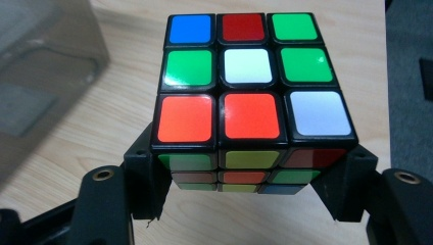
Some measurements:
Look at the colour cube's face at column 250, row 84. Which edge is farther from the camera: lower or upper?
upper

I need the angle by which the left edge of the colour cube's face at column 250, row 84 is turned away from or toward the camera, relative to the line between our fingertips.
away by 3°

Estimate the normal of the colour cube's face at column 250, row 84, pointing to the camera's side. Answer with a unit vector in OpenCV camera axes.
[-0.04, -0.46, -0.89]

